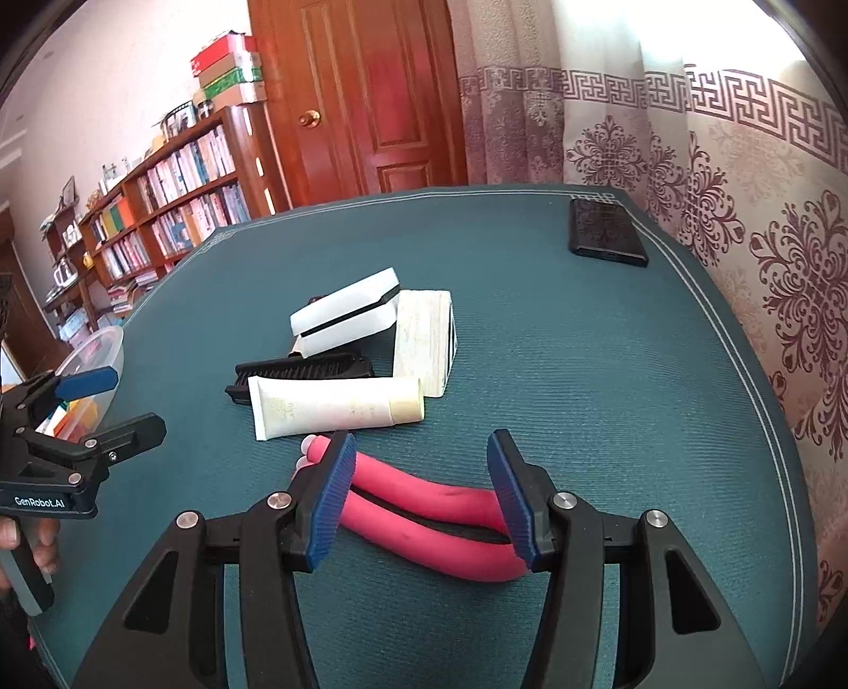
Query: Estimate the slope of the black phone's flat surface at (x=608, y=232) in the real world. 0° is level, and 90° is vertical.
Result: 1 deg
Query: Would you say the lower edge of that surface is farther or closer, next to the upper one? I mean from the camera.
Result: closer
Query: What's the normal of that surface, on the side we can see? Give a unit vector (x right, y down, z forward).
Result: [-0.15, -0.74, -0.65]
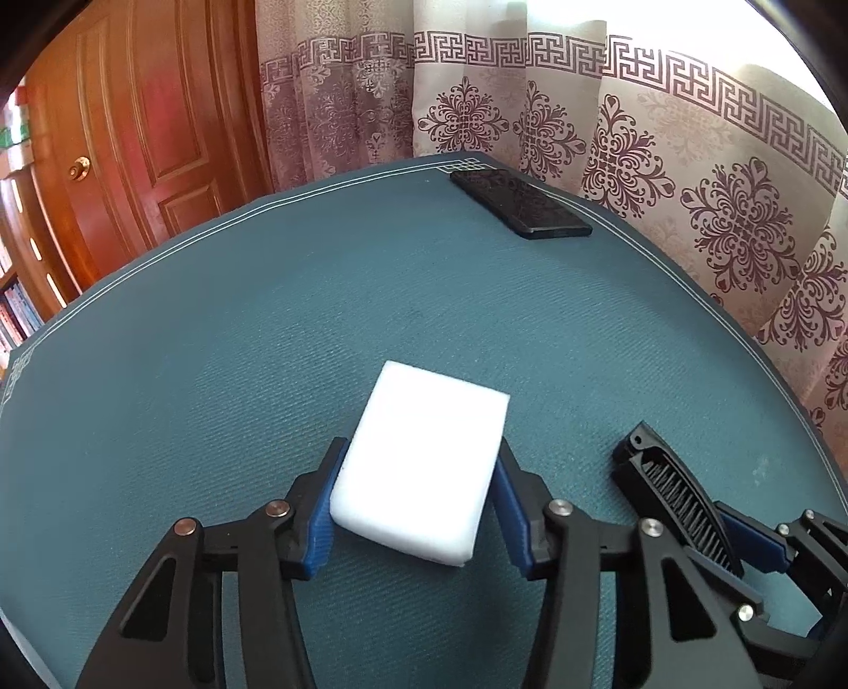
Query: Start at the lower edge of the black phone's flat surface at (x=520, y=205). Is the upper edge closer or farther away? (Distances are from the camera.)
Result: farther away
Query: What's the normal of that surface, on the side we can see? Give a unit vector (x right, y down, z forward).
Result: [-0.02, -0.68, -0.73]
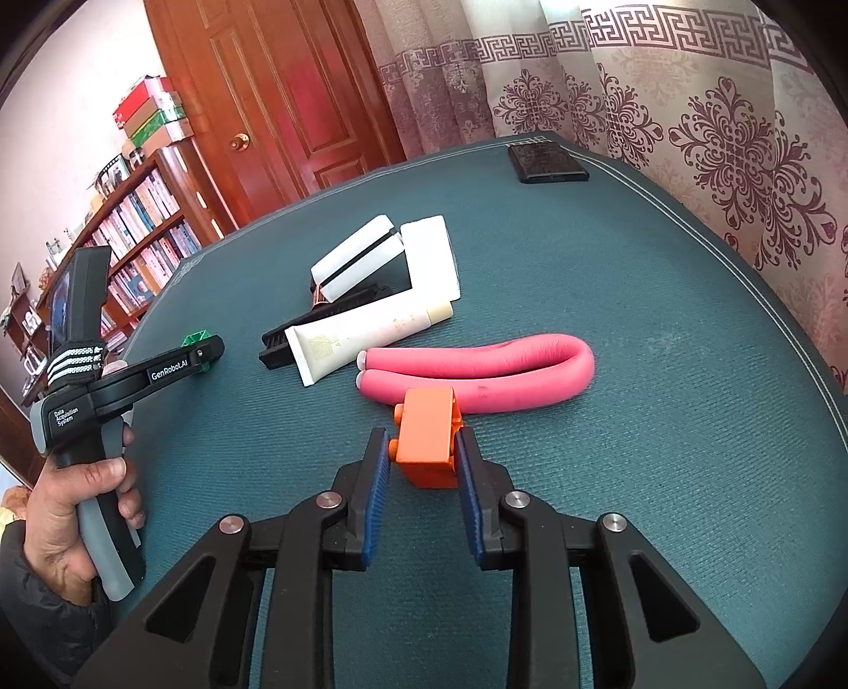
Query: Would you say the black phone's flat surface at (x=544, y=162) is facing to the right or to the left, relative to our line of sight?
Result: left
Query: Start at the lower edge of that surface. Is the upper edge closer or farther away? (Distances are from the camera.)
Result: farther away
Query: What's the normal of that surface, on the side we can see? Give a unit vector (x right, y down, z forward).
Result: [-0.27, -0.67, -0.69]
